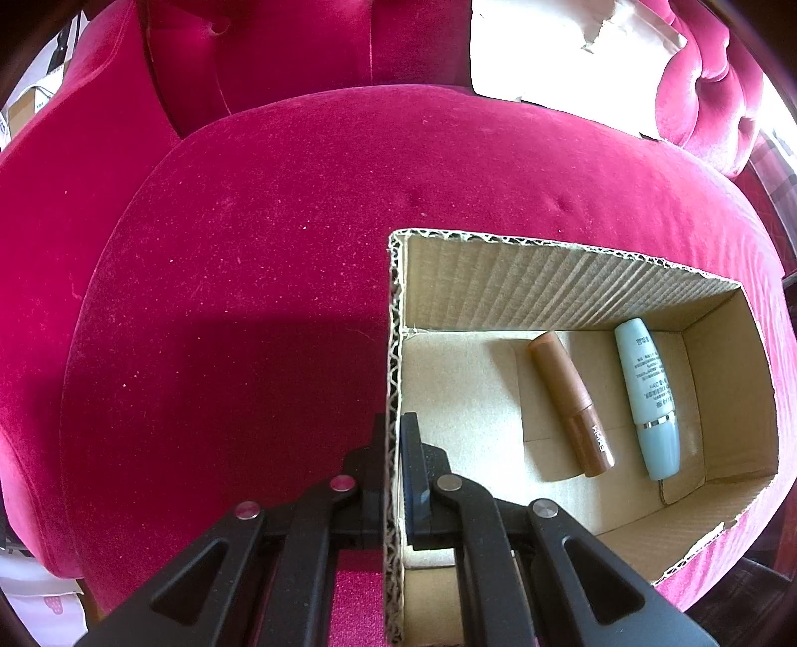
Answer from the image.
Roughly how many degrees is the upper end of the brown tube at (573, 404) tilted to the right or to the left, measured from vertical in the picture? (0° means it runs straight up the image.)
To the left by 24 deg
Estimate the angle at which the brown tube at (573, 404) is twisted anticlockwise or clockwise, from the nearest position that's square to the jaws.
Anticlockwise by 26 deg
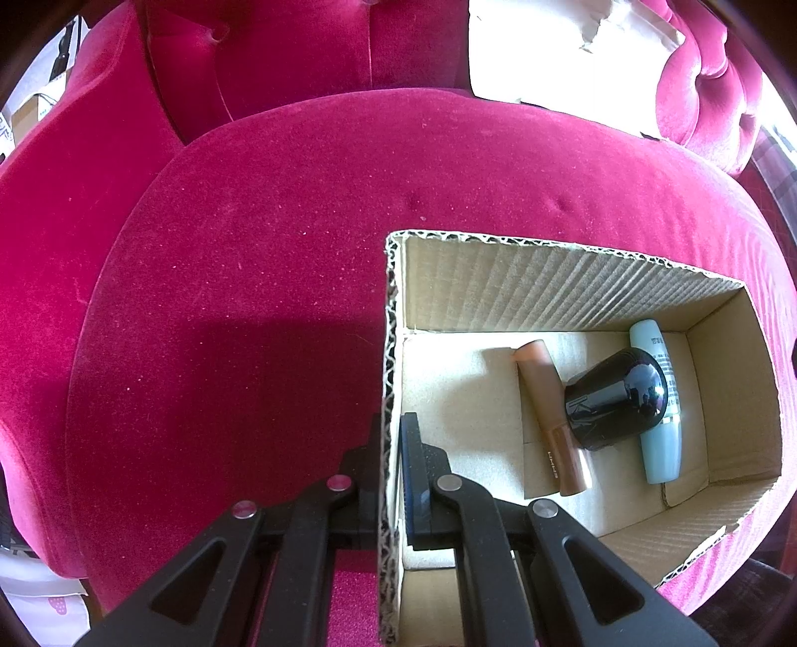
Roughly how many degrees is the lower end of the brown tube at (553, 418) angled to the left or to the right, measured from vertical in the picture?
To the right by 17 deg
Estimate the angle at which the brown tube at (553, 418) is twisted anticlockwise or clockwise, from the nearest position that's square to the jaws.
Anticlockwise by 16 deg
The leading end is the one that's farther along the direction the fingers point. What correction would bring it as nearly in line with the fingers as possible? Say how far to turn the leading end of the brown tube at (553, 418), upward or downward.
Turn it downward by 50 deg
